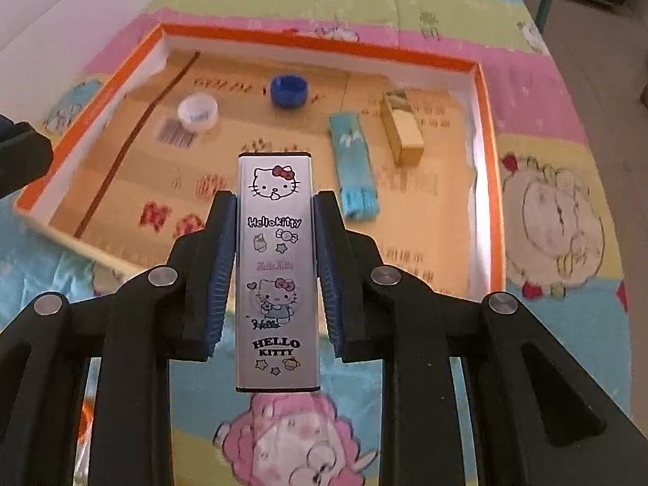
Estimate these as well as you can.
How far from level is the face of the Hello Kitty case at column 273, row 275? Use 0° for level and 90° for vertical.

13 degrees.

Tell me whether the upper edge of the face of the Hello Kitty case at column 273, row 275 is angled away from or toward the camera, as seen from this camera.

Away.

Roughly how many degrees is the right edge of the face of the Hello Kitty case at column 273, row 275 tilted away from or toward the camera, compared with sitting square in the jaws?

2 degrees toward.

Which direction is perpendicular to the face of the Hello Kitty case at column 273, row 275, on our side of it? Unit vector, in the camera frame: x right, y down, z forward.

(0.08, -0.24, -0.97)

